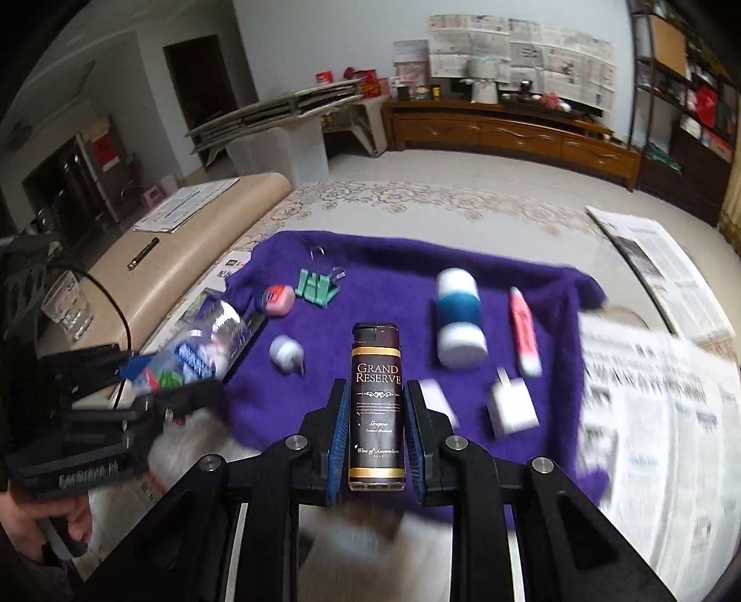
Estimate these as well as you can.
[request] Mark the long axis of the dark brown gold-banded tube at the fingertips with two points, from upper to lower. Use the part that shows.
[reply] [376, 322] and [376, 490]
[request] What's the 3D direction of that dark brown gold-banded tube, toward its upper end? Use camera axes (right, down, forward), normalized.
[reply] [0.01, -0.80, 0.60]
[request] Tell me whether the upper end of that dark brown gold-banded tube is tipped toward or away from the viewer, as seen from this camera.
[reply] away from the viewer
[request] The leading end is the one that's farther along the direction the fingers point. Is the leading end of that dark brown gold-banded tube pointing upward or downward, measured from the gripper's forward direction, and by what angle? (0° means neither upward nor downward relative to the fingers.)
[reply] 42° upward
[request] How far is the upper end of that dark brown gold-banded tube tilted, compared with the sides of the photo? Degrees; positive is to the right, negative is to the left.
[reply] 0
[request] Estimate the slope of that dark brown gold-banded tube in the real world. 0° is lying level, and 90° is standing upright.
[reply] 8°
